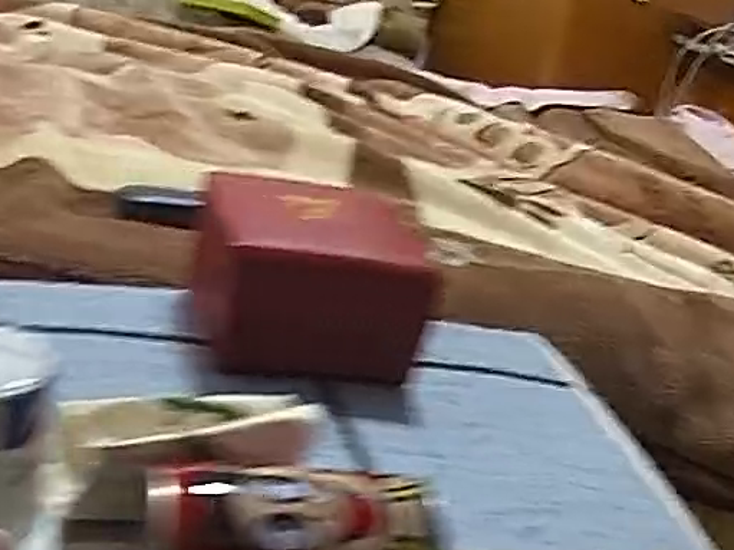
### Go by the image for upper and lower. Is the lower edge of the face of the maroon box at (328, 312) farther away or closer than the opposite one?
Farther away

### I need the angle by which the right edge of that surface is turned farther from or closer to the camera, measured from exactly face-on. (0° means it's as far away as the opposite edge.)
Farther from the camera by 16 degrees

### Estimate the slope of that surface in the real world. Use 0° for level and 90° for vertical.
88 degrees

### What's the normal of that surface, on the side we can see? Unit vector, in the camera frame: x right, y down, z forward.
[0.28, 0.37, -0.89]

